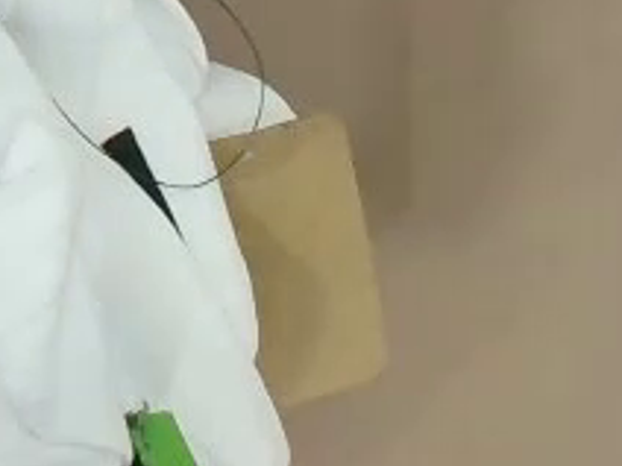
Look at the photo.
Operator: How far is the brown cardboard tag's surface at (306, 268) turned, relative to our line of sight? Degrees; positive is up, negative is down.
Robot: -42
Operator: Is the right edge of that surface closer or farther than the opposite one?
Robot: farther
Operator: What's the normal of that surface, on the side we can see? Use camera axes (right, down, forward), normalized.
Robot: [0.29, 0.62, -0.73]
